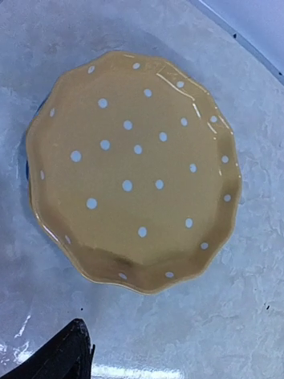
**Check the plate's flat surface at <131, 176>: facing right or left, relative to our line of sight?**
right

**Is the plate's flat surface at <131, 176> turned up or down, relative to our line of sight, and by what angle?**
up by 8°

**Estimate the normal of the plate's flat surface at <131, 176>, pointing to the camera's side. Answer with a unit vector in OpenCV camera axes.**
(0.47, -0.09, -0.88)

